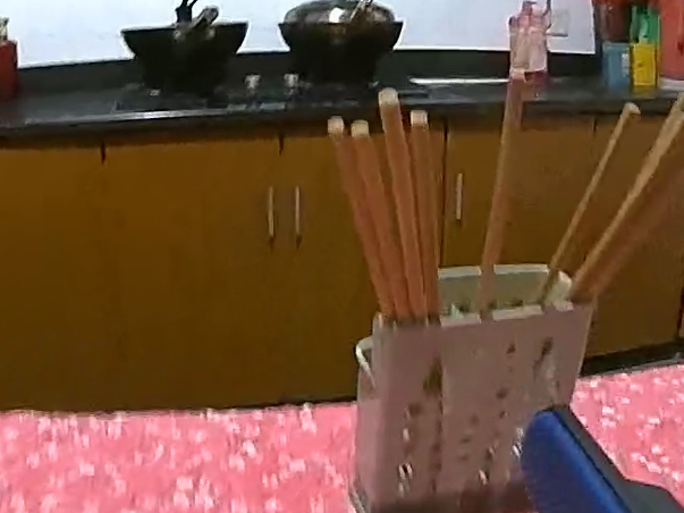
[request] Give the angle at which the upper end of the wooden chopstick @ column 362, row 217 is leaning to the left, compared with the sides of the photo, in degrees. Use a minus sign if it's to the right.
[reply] 16
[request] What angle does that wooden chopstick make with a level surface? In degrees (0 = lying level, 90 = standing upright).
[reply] 59 degrees.
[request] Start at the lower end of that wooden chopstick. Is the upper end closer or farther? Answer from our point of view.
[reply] Closer.
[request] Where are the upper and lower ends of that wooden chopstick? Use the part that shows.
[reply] column 333, row 117 and column 389, row 317
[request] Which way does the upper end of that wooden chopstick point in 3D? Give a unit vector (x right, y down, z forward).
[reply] x=-0.22, y=-0.69, z=-0.69
